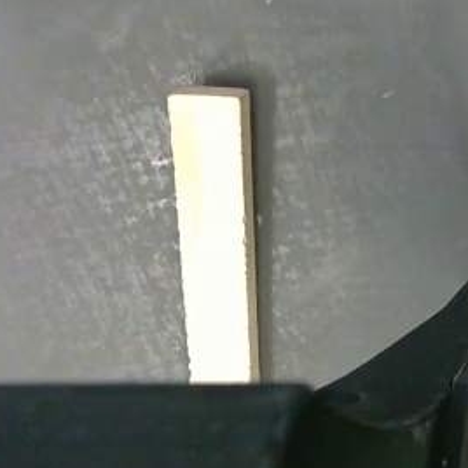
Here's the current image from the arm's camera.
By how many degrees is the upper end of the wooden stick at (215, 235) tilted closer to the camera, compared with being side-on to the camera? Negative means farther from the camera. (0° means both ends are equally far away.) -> 24
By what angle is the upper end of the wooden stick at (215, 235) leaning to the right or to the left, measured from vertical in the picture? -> 3 degrees left.
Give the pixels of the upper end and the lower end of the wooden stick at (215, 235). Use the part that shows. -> (208, 88) and (223, 385)
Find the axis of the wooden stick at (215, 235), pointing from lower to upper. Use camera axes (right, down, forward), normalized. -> x=-0.05, y=-0.92, z=-0.39
